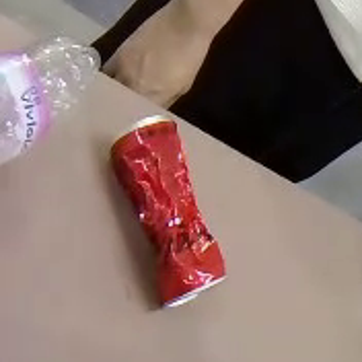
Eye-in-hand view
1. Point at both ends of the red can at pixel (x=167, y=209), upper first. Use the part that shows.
(x=137, y=123) and (x=200, y=293)
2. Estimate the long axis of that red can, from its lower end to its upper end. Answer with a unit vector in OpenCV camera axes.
(-0.38, -0.89, 0.27)
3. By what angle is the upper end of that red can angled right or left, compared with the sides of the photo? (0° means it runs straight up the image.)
Left by 20 deg
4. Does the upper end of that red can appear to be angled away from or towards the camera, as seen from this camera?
Away
